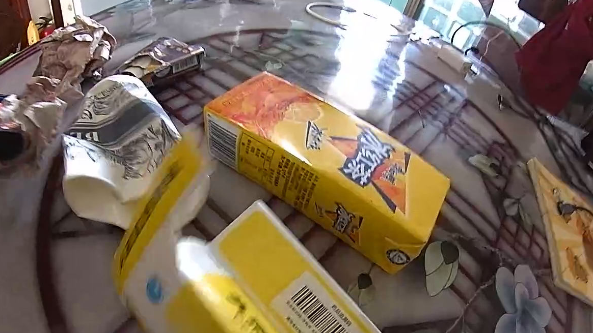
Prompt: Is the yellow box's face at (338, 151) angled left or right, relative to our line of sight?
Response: right

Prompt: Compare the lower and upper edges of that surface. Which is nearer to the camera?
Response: the lower edge

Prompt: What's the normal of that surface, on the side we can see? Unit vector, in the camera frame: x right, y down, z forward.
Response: x=0.16, y=-0.68, z=-0.71

